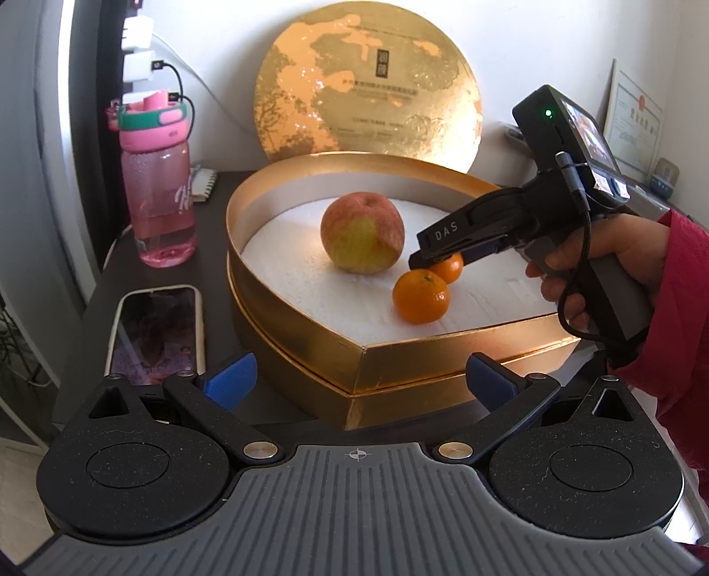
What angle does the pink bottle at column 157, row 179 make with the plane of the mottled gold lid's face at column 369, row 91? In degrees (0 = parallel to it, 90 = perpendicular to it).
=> 19 deg
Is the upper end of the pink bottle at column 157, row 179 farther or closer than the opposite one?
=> Closer
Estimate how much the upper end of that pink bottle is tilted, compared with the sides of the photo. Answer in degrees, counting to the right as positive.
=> -5
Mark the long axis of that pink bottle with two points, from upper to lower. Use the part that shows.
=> column 153, row 91 and column 169, row 266
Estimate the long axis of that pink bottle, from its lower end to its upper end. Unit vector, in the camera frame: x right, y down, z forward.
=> [0.14, -0.78, -0.60]
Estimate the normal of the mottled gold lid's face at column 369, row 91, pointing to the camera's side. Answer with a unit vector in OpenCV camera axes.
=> [0.23, 0.33, -0.92]
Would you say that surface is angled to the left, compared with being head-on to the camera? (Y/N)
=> N
